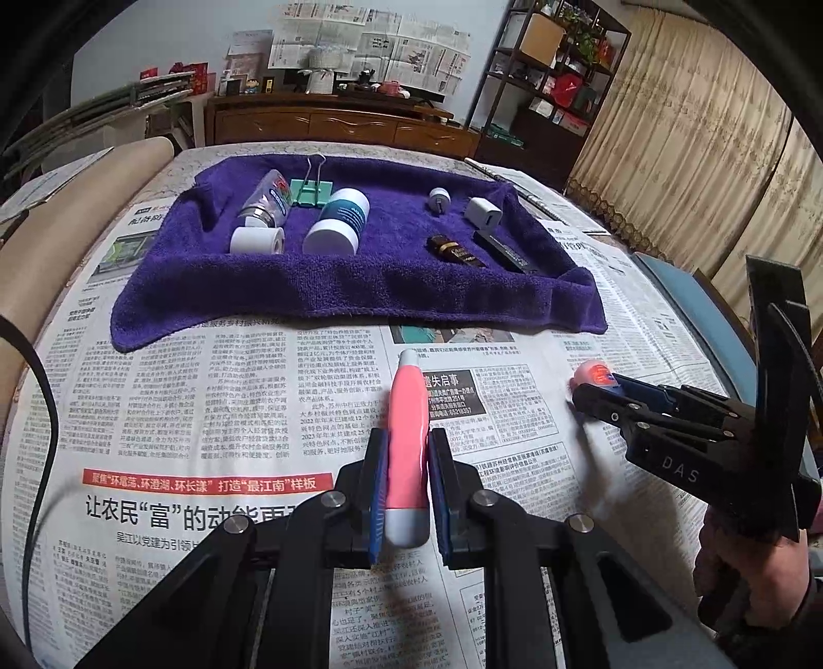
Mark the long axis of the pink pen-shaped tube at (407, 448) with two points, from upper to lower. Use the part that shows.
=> (407, 349) and (407, 547)
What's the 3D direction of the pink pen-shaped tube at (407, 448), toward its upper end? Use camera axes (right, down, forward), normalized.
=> x=-0.01, y=-0.76, z=0.65
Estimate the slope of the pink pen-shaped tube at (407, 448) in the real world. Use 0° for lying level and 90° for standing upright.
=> 2 deg.
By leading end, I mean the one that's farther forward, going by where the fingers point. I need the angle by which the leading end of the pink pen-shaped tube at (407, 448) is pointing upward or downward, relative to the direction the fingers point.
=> 38 deg up.
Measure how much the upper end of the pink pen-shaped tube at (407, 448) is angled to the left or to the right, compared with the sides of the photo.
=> 0 deg.
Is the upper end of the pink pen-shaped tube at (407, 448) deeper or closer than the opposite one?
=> Deeper.
